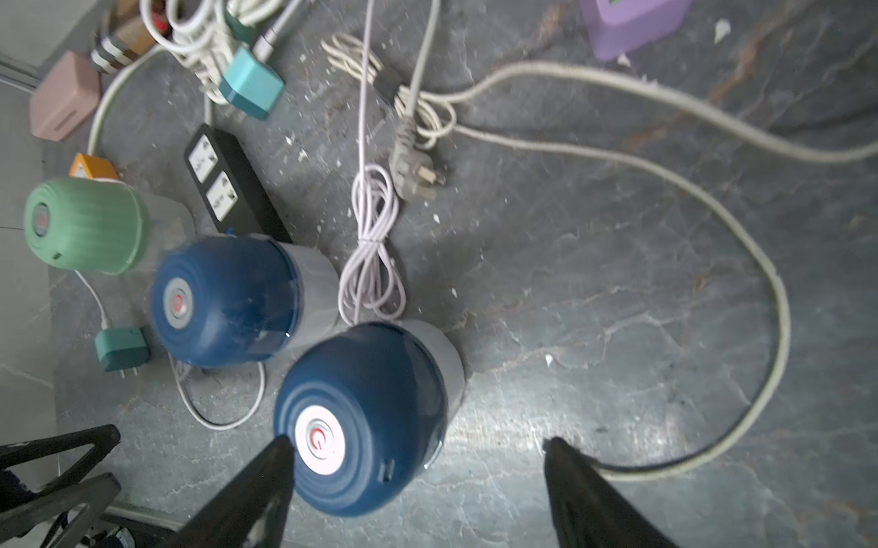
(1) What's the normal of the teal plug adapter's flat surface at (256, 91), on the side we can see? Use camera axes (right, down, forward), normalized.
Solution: [0.54, 0.80, -0.28]
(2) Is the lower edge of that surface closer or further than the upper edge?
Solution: further
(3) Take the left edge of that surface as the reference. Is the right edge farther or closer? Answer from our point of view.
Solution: farther
